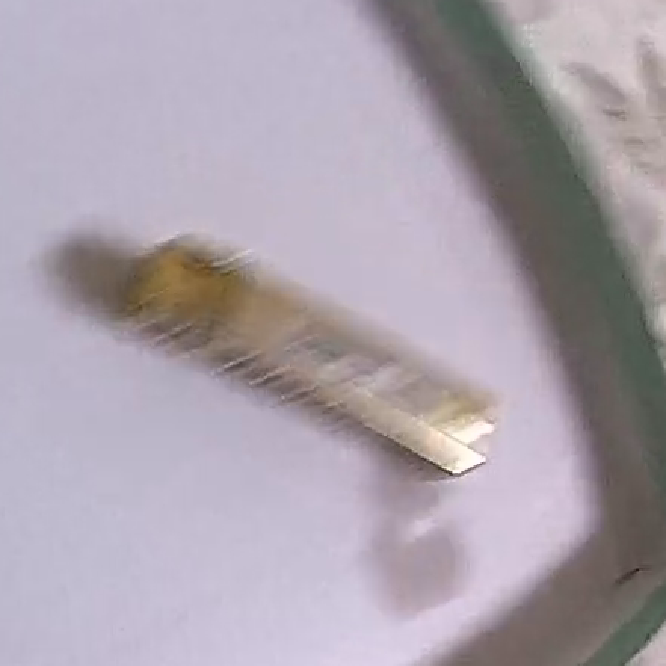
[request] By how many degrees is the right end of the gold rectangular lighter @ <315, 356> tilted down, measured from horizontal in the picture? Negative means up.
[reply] 28
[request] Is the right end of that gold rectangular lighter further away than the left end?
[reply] Yes.
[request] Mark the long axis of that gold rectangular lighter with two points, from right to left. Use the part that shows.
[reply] <487, 452> and <136, 267>
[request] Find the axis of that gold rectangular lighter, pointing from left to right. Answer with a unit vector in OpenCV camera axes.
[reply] (0.86, 0.41, 0.29)
